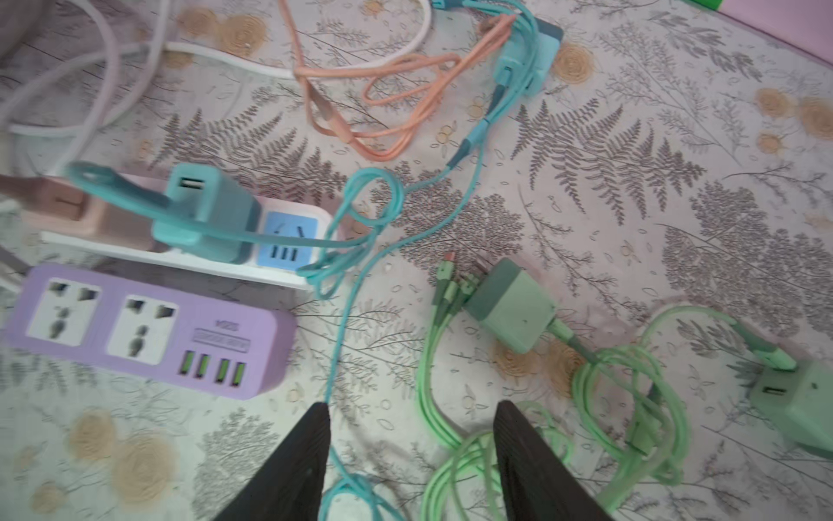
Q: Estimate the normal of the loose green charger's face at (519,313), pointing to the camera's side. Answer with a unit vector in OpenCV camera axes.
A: (-0.01, -0.16, -0.99)
